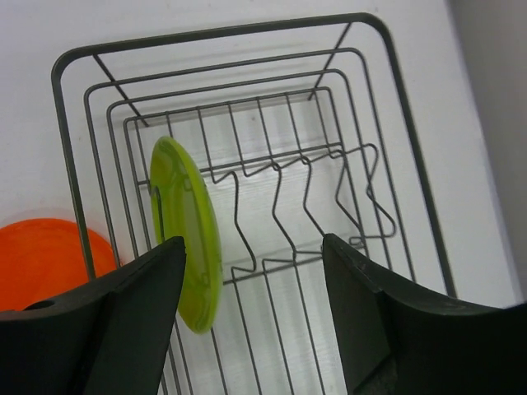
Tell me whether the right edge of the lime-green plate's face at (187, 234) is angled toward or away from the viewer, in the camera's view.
toward the viewer
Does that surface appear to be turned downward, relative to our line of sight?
yes
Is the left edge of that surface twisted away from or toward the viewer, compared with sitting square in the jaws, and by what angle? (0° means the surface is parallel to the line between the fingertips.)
away from the viewer by 55 degrees
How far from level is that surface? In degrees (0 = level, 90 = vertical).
67 degrees
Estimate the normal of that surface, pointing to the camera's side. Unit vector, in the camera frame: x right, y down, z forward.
x=-0.83, y=0.15, z=-0.54
